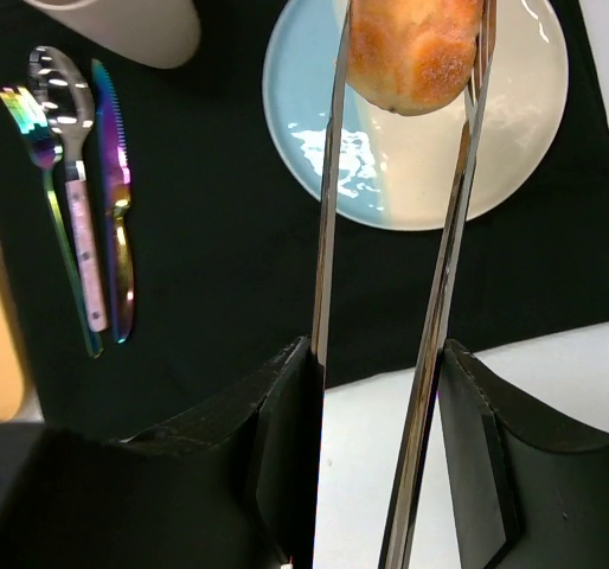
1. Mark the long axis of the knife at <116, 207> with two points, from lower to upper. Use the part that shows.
<126, 341> and <106, 62>
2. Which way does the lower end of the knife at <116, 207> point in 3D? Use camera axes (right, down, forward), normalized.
[0.07, 1.00, 0.00]
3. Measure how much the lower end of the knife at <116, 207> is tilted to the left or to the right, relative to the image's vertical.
right by 4°
